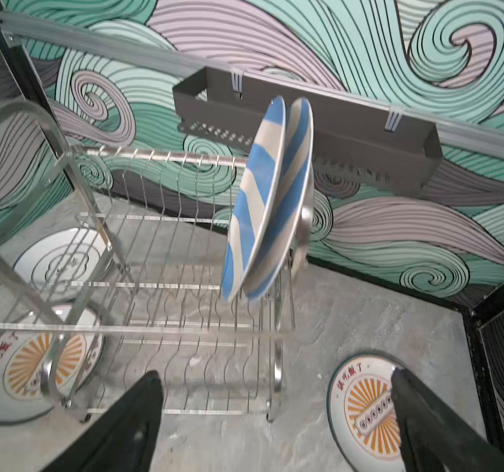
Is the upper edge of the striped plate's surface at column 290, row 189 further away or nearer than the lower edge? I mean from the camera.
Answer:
Further away.
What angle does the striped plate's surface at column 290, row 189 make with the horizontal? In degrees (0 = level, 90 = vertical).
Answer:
69 deg.
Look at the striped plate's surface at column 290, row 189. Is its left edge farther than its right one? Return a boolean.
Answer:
True
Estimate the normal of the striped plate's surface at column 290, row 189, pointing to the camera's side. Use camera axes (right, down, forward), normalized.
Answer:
[-0.92, -0.28, -0.27]
